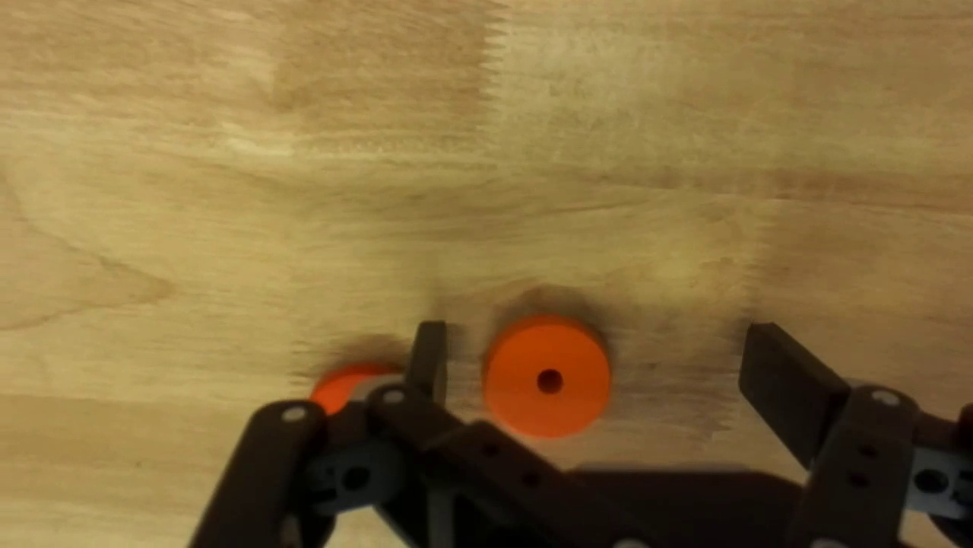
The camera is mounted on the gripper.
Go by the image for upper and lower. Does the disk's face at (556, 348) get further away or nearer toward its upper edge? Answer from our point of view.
Nearer
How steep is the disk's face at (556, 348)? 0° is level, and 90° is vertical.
1 degree
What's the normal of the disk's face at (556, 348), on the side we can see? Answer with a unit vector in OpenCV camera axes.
(0.02, 0.22, -0.98)
